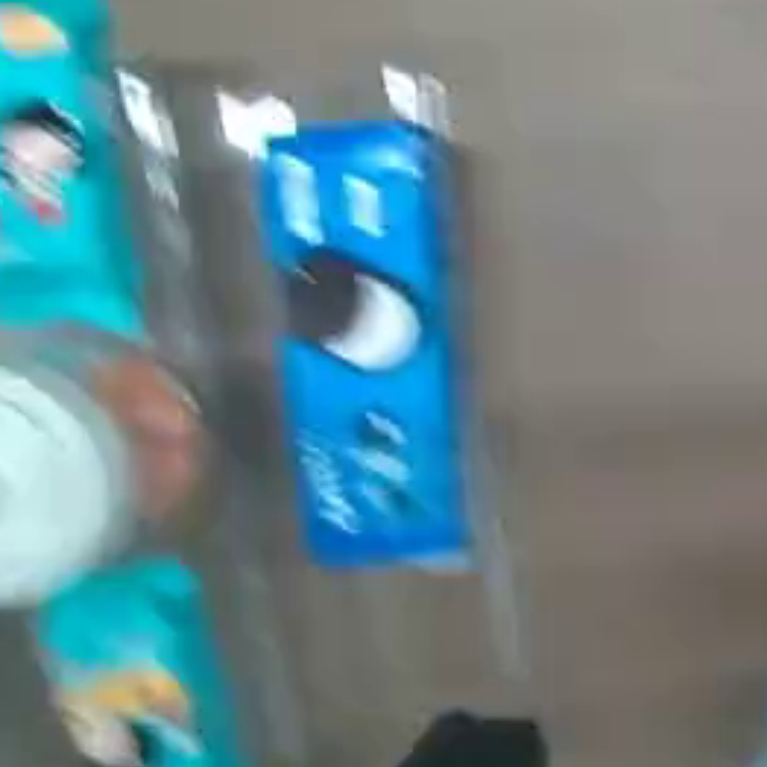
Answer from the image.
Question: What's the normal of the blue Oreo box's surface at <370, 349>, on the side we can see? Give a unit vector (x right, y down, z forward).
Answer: [-0.29, 0.15, -0.94]

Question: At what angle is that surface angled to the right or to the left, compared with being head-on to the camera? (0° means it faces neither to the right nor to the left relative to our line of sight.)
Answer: To the left by 18 degrees

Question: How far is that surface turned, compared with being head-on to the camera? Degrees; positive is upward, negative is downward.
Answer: -8

